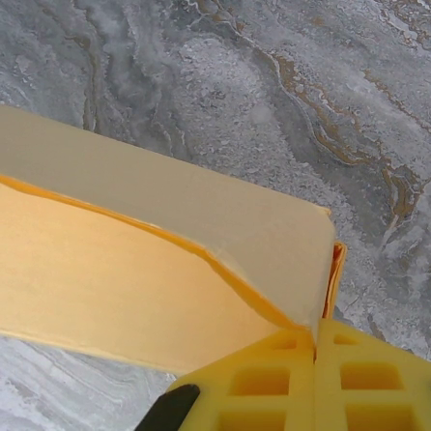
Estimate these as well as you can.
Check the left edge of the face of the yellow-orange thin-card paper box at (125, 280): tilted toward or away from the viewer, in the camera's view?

Away from the viewer

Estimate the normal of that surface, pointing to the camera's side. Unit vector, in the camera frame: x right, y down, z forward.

x=-0.22, y=0.04, z=-0.97

